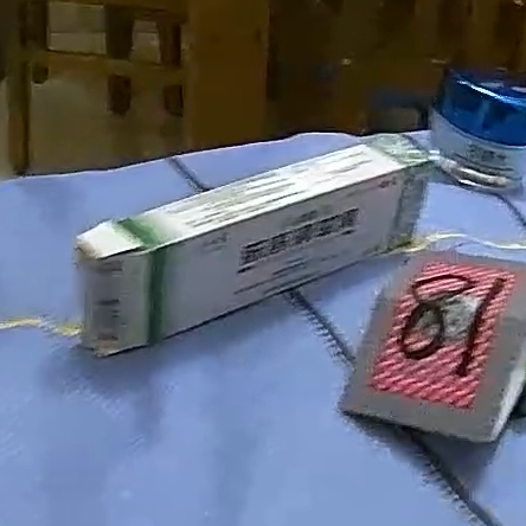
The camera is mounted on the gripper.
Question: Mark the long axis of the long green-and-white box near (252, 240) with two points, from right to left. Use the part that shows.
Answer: (433, 173) and (71, 314)

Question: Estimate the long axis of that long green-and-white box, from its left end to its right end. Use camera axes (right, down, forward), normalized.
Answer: x=0.79, y=-0.33, z=0.52

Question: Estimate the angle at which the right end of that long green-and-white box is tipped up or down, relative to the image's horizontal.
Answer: 21° up.

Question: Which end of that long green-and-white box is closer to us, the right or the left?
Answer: Left.

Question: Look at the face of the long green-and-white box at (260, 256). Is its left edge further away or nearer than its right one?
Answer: Nearer.

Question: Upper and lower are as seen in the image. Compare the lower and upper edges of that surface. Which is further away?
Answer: Lower.

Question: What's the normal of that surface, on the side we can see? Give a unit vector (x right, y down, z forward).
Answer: x=0.60, y=0.52, z=-0.60

